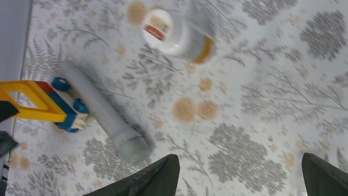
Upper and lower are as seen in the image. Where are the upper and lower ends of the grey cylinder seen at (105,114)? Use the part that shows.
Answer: (63,60) and (142,161)
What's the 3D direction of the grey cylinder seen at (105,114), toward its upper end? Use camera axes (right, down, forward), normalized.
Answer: (-0.57, -0.64, 0.52)
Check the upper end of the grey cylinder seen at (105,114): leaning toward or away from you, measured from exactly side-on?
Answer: Away from me
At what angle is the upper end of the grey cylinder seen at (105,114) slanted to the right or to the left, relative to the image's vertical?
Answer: To the left by 38°
